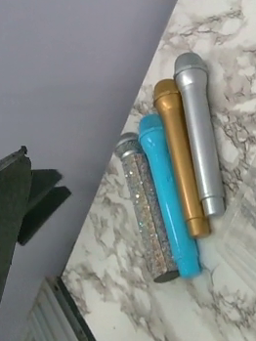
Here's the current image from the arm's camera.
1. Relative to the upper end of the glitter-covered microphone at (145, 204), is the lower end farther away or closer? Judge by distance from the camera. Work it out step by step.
Ends: lower (165, 282); upper (127, 133)
Axis, upper to lower (right, down, forward): [0.21, 0.85, -0.49]
Result: Closer.
